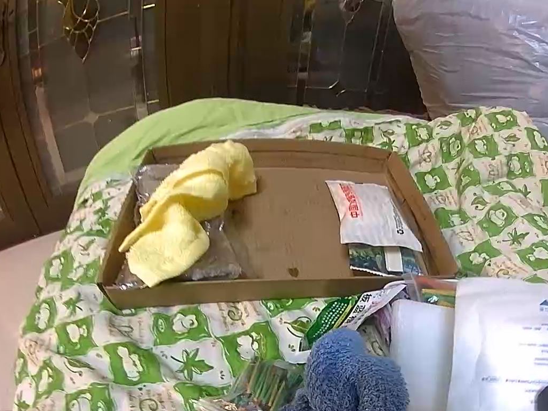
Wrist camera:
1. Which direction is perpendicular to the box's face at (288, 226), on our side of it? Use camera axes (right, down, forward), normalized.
x=0.06, y=-0.76, z=-0.65
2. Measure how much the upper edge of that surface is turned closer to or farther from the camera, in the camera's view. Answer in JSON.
{"direction": "farther", "degrees": 46}
